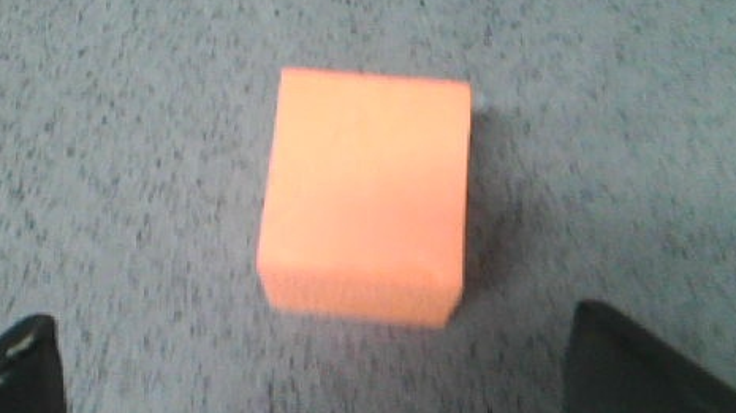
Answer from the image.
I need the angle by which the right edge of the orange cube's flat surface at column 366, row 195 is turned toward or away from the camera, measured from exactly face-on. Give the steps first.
Normal (right, down, forward): (0.04, -0.32, -0.95)
Result: 2 deg away.
